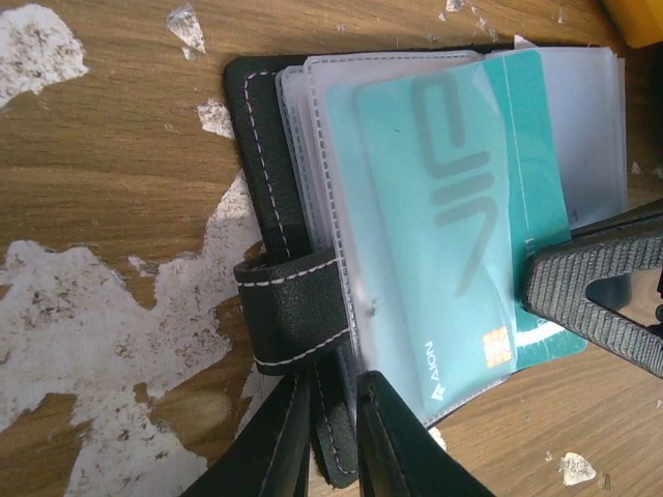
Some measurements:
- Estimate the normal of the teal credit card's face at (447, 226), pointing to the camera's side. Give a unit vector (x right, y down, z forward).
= x=0.45, y=0.09, z=-0.89
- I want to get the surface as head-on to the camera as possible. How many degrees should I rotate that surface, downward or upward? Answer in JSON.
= {"turn": "up", "degrees": 4}
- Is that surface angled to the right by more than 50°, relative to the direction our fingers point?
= Nope
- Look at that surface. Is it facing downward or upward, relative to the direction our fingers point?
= Up
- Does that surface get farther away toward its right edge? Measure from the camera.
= Yep
